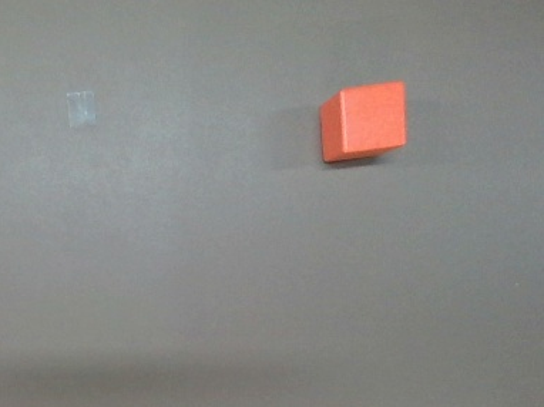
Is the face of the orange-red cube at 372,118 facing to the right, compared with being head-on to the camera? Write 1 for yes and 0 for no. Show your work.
Normal (right, down, forward): [0.21, -0.01, -0.98]
Result: 1
